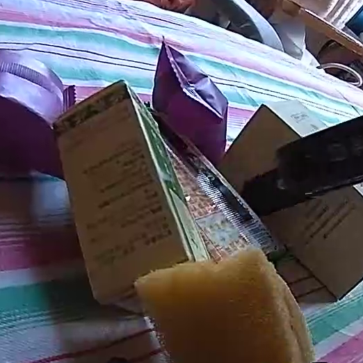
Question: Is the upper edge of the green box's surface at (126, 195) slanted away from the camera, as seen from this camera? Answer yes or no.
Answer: Yes.

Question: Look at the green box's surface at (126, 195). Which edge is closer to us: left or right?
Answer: The right edge.

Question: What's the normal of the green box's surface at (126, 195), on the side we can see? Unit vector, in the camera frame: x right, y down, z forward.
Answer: (-0.27, -0.39, -0.88)

